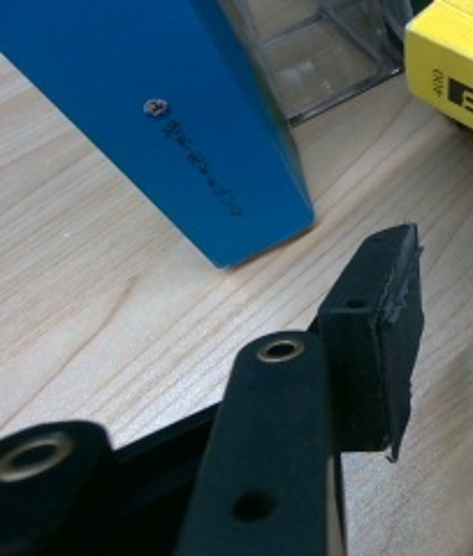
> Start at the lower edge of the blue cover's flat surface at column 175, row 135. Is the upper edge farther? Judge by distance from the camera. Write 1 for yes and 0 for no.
0
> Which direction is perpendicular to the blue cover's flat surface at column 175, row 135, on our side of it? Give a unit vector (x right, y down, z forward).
[0.27, 0.72, -0.63]
